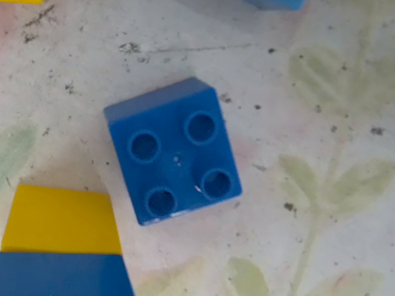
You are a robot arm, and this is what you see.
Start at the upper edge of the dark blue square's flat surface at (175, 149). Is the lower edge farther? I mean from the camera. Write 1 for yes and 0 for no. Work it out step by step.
Normal (right, down, forward): x=0.29, y=0.24, z=-0.92
Result: 1
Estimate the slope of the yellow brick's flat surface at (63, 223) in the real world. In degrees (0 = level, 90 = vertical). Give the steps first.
Normal (right, down, forward): x=0.12, y=-0.97, z=-0.23
Up: x=0.27, y=0.29, z=-0.92
Result: 88°
